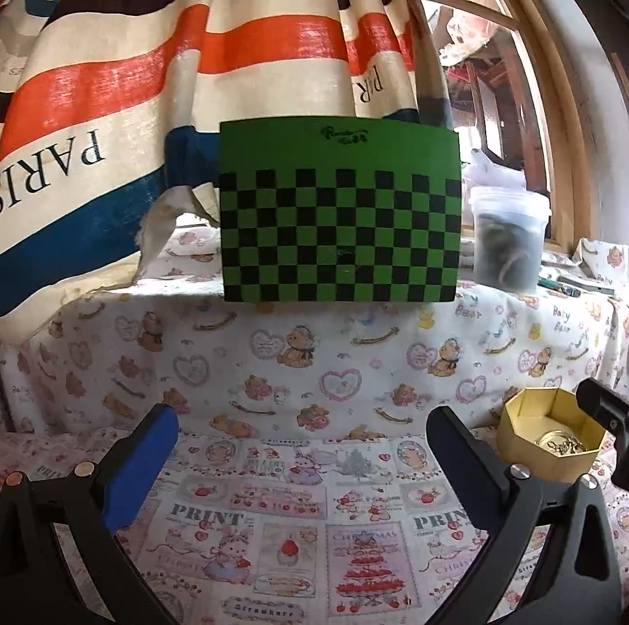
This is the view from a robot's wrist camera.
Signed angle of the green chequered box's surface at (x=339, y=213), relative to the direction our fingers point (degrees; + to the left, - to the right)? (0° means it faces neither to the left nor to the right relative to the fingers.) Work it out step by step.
Normal (right, down, forward): [0.02, 0.31, -0.95]
Fingers: [-0.06, -0.24, 0.97]
Result: 2
